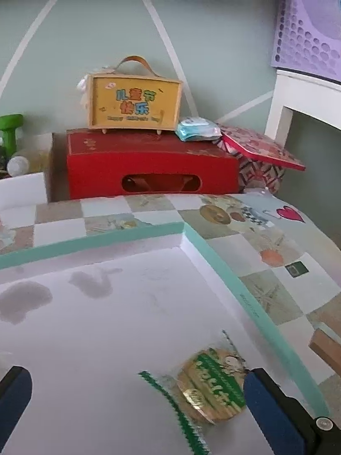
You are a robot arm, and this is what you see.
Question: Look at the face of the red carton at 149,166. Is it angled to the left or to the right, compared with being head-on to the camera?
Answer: Right.

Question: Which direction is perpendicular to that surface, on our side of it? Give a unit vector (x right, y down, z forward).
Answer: (0.38, 0.19, -0.90)

